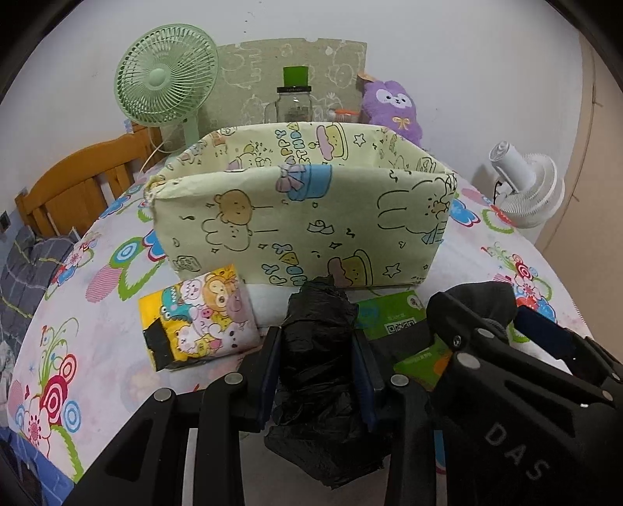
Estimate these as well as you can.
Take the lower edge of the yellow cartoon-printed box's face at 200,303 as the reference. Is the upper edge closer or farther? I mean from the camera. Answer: farther
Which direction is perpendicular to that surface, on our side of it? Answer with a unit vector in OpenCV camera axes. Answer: (0.10, -0.36, -0.93)
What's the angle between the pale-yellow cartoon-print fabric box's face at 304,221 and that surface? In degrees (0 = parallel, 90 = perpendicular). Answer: 63 degrees
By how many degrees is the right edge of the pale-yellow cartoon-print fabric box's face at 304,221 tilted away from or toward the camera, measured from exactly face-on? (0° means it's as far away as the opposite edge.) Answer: 3 degrees away from the camera
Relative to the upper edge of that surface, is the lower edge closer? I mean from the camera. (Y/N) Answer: N
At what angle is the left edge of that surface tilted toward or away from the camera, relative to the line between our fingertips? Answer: 4 degrees toward the camera
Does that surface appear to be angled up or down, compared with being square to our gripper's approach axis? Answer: down
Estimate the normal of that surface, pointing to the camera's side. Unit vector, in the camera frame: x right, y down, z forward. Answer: (0.06, 0.66, -0.75)
